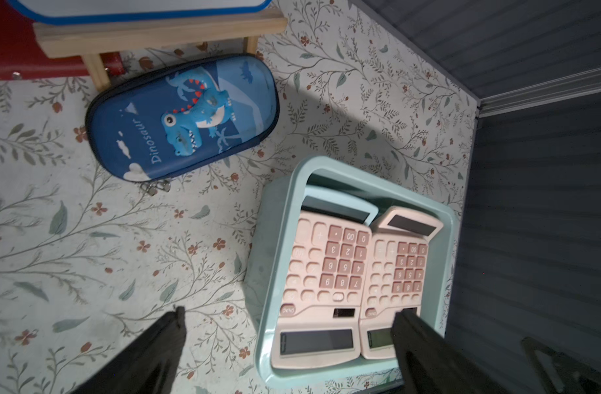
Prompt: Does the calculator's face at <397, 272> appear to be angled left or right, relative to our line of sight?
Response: right

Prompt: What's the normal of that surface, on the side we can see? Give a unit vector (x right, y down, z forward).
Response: (0.48, 0.05, -0.88)

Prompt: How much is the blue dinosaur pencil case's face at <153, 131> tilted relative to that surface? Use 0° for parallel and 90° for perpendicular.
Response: 4 degrees

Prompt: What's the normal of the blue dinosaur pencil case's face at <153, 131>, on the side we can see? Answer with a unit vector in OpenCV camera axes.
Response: (0.44, 0.00, -0.90)

